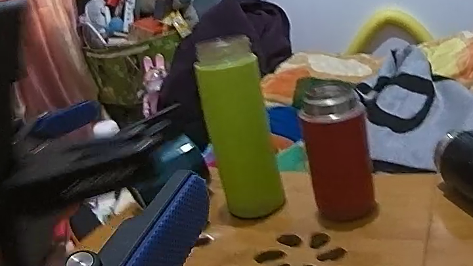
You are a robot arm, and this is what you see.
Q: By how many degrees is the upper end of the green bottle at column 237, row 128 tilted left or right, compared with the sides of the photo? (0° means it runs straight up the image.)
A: left by 11 deg
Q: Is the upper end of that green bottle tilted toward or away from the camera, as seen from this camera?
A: toward the camera
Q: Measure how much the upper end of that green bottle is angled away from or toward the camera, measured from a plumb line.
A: away from the camera by 2 deg
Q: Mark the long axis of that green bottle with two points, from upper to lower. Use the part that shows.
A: column 222, row 38 and column 258, row 217
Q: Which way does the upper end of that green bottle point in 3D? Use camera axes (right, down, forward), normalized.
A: x=-0.18, y=-0.94, z=-0.29
